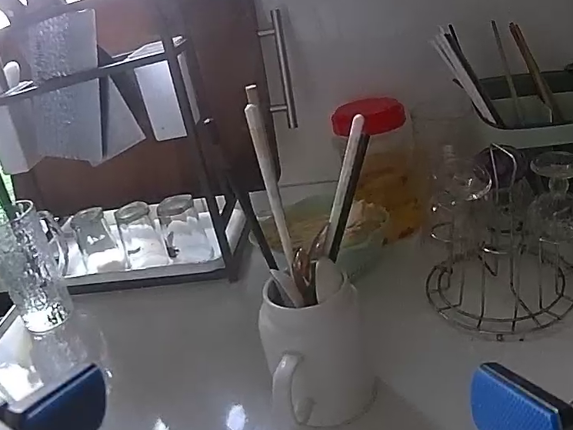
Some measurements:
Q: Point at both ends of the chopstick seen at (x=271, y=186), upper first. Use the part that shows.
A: (x=250, y=103) and (x=293, y=269)
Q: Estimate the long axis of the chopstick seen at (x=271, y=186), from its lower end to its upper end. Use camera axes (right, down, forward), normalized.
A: x=-0.21, y=-0.85, z=-0.48
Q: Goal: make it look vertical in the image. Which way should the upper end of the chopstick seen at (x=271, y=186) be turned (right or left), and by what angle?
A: turn it 15 degrees right
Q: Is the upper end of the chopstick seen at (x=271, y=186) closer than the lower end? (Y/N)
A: Y
